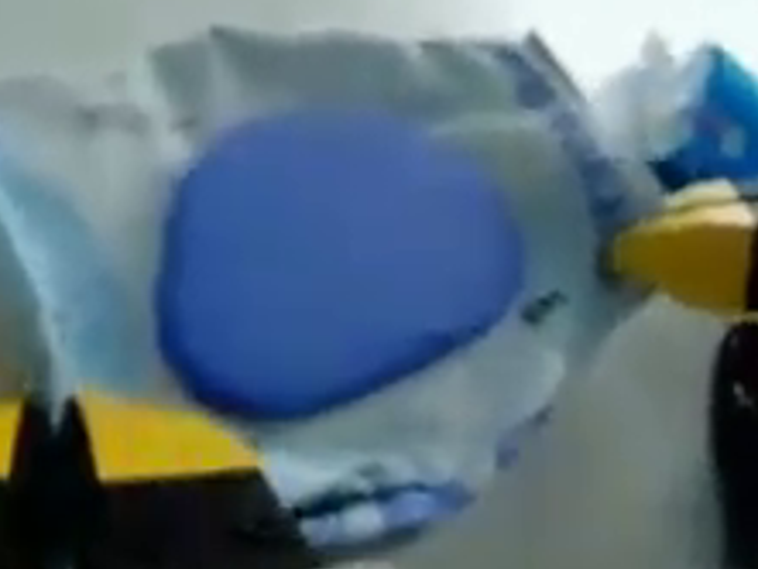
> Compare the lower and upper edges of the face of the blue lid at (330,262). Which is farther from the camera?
The upper edge
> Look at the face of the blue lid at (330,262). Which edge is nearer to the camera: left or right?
The left edge
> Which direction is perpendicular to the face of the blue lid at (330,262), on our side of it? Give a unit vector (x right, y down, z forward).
[0.53, -0.39, -0.75]
